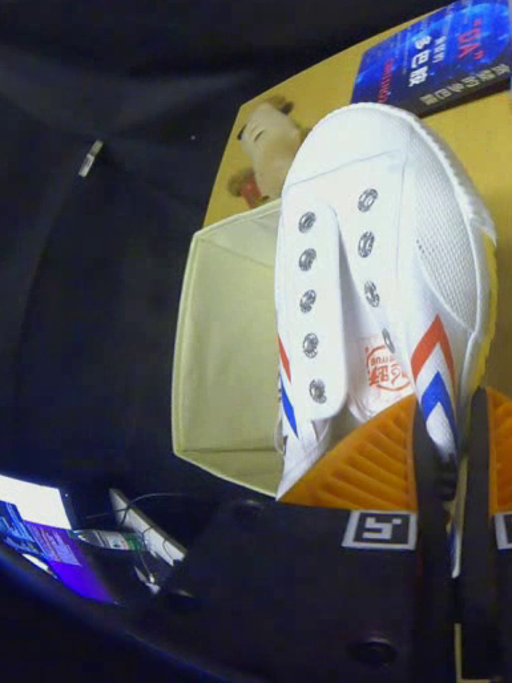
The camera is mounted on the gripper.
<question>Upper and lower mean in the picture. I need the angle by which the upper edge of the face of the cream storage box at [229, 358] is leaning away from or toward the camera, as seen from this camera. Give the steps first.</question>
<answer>Normal (right, down, forward): [0.58, -0.04, -0.81]
Result: 0 deg</answer>
